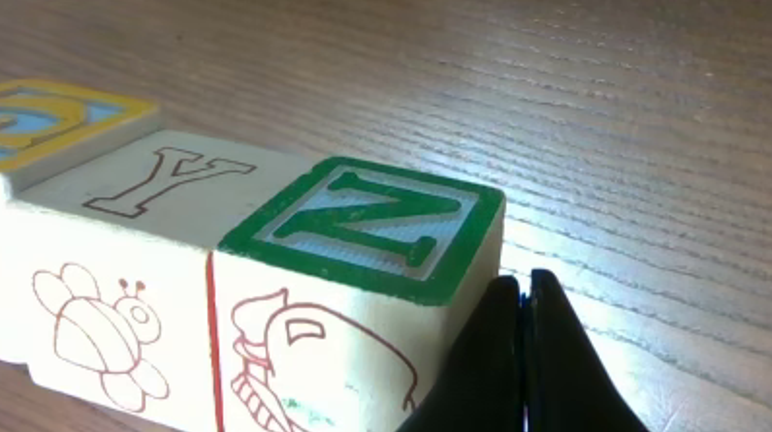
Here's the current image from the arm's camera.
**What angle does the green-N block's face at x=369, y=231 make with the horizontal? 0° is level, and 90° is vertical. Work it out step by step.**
Normal (right, down, forward): x=0.04, y=-0.86, z=-0.51
Up: x=-0.41, y=0.26, z=-0.87
Result: 78 degrees.

